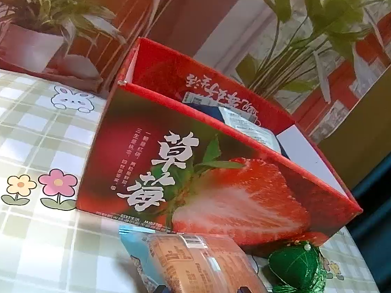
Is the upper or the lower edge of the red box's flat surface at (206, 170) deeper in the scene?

the lower edge

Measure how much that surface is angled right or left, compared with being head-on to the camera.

10 degrees right

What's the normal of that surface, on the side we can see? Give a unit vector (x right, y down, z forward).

(0.12, 0.53, -0.84)

